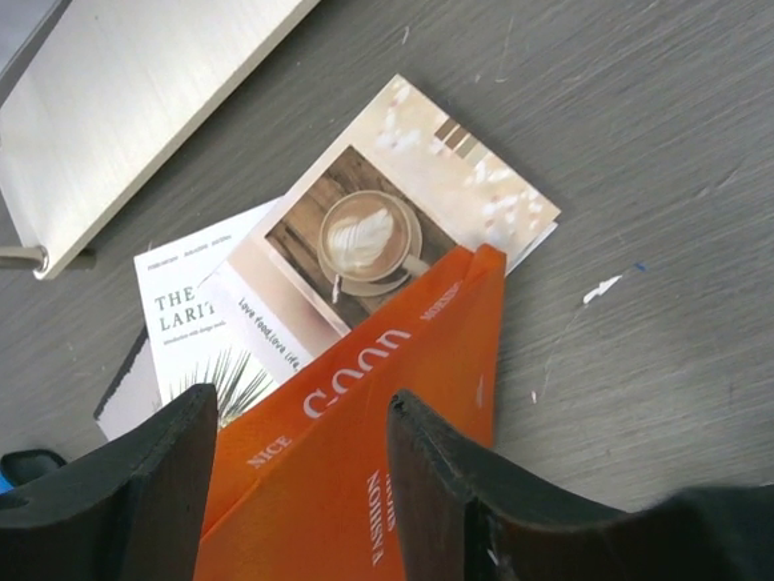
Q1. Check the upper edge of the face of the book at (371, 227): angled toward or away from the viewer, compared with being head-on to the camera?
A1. Away from the viewer.

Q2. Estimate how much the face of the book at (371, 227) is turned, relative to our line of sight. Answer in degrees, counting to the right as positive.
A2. -16

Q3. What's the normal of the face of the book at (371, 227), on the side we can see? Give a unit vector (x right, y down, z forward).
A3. (-0.24, -0.14, -0.96)

